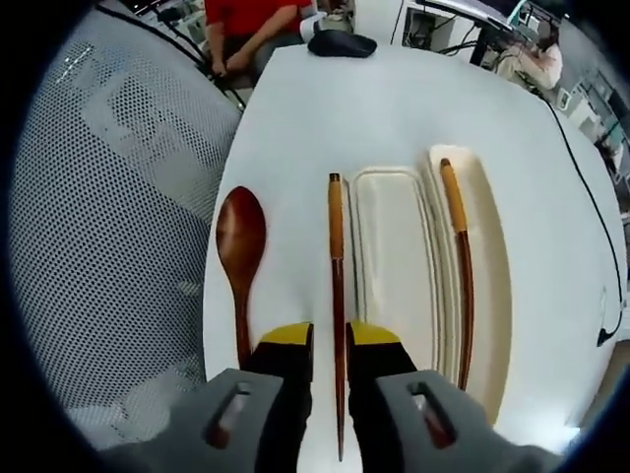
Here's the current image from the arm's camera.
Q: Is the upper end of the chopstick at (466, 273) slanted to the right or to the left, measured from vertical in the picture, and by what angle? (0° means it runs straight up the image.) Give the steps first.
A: Ends: upper (443, 159); lower (461, 389)
Result: left by 4 degrees
